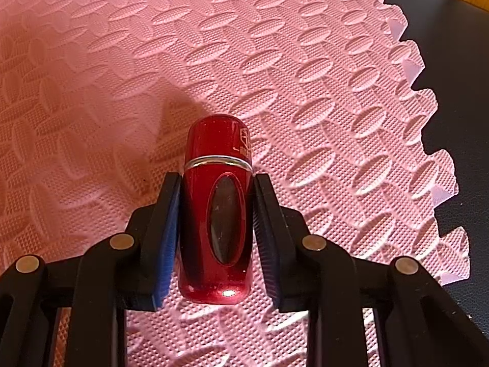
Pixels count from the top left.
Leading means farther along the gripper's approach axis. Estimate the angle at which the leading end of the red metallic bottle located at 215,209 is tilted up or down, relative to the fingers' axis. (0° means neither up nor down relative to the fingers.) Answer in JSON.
{"direction": "up", "degrees": 42}
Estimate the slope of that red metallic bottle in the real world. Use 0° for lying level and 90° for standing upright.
5°
